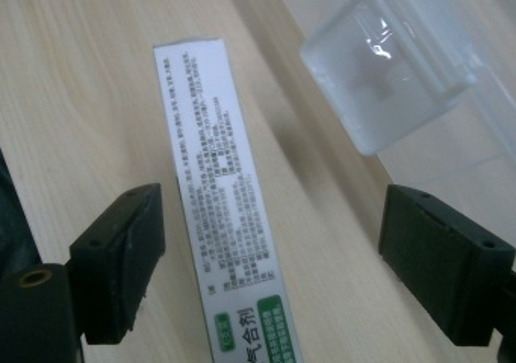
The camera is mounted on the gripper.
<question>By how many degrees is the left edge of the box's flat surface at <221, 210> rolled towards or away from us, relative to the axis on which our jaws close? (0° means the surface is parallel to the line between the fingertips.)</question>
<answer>towards by 4 degrees</answer>
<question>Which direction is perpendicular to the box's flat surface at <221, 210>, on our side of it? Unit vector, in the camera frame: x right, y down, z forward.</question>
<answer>(0.13, -0.20, -0.97)</answer>
